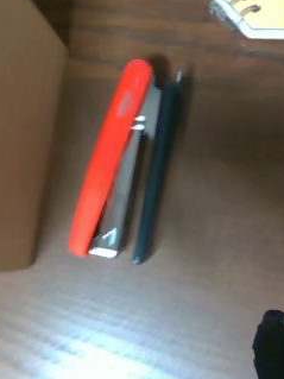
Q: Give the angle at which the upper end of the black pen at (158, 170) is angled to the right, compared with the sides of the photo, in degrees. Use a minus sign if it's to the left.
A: 11
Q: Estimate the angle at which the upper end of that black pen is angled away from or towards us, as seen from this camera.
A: 6 degrees away
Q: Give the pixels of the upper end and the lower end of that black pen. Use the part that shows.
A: (177, 70) and (139, 264)
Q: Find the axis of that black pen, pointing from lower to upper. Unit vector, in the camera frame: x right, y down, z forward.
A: x=0.19, y=-0.98, z=0.04
